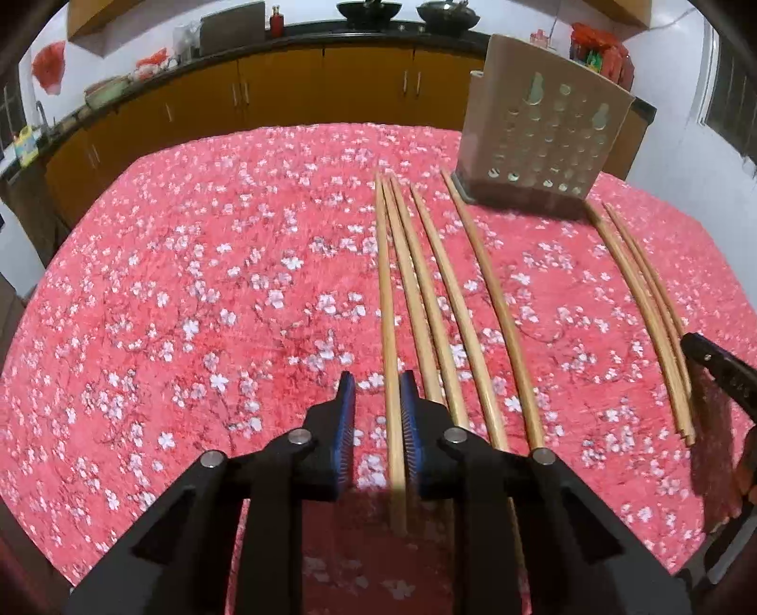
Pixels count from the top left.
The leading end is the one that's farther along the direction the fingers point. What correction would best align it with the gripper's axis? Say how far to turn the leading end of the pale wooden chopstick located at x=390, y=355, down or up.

turn it 38 degrees down

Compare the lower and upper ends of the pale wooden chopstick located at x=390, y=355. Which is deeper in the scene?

upper

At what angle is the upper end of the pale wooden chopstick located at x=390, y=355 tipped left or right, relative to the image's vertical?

3 degrees left

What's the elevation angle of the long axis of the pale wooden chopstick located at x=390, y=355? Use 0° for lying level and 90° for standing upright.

0 degrees

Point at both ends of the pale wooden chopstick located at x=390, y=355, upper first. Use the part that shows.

x=377, y=172 and x=399, y=536

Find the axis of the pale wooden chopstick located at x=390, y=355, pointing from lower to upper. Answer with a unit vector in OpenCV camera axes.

(-0.03, -0.81, 0.59)

